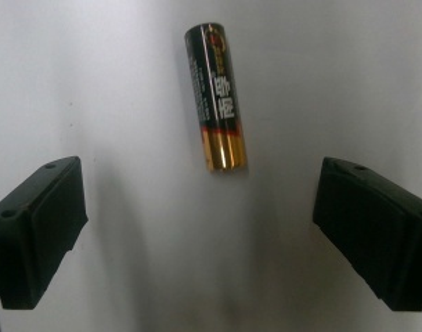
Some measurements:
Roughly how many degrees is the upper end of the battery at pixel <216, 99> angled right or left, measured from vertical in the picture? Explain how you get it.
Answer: Ends: upper <205, 23>; lower <226, 170>
Result: left by 8°
